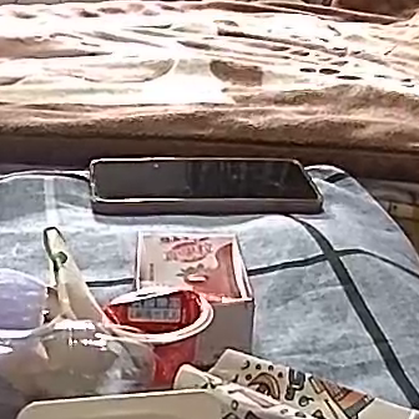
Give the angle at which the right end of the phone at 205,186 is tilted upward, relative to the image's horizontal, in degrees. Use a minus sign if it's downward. 0
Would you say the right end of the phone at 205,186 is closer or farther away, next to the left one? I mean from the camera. Farther away.
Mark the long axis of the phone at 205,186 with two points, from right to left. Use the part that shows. 321,188 and 89,187
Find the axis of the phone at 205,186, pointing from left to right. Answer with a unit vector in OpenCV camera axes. [0.99, -0.01, 0.17]
